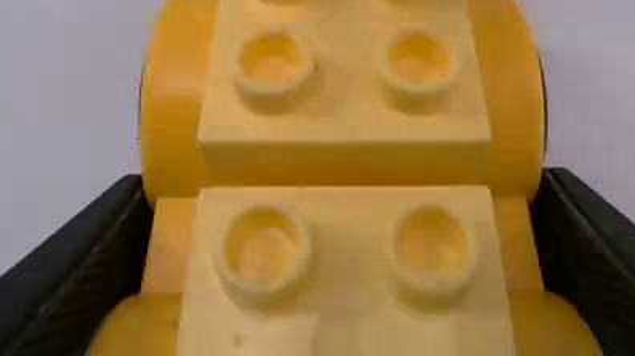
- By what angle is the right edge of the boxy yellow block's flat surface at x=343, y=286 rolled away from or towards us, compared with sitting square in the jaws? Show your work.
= Normal (right, down, forward): x=-0.04, y=-0.42, z=-0.91
Line between the fingertips: x=1.00, y=0.00, z=-0.06
Result: 1 deg away
